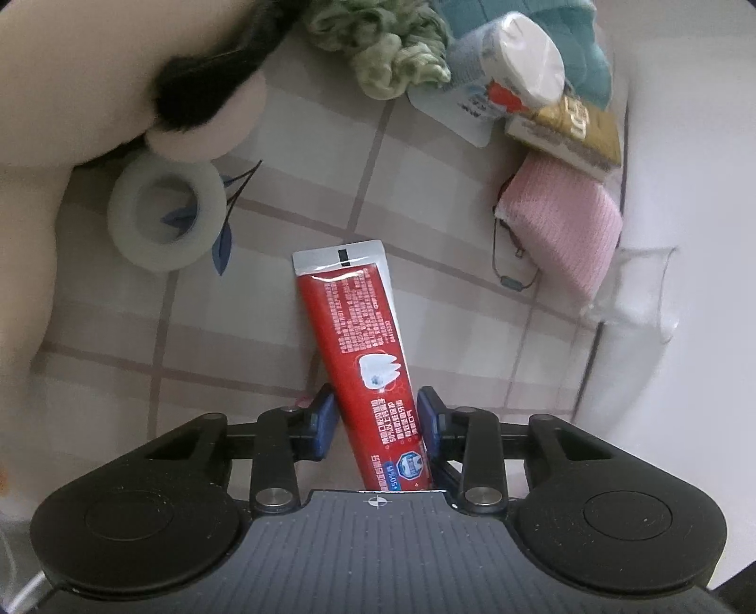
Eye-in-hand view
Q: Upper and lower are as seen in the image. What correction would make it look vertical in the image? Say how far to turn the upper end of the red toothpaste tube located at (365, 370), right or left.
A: turn it 15 degrees right
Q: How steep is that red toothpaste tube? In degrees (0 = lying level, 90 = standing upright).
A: 20 degrees
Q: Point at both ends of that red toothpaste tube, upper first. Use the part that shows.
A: (332, 242) and (401, 497)
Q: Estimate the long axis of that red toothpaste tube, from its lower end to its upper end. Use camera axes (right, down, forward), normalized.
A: (-0.26, -0.96, 0.07)
